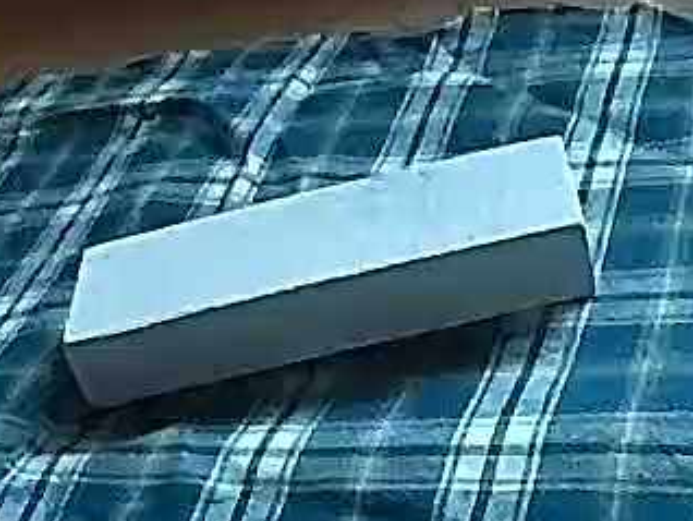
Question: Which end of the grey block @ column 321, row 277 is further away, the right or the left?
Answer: Left

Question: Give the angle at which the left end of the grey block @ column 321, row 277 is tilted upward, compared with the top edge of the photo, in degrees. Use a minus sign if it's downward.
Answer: -14

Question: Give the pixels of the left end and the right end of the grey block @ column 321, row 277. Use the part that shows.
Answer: column 59, row 346 and column 587, row 214

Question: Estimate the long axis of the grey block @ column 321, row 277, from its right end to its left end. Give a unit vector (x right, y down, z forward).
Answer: (-0.96, 0.23, 0.13)

